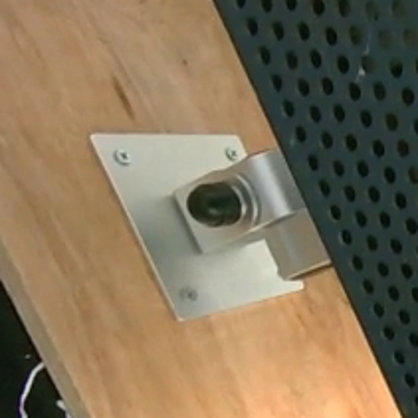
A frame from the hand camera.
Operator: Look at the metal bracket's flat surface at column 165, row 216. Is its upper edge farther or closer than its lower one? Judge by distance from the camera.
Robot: Farther
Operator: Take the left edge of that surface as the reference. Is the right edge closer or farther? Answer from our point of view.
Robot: Farther
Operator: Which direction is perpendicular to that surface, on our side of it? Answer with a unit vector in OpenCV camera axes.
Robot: (0.62, -0.38, -0.69)
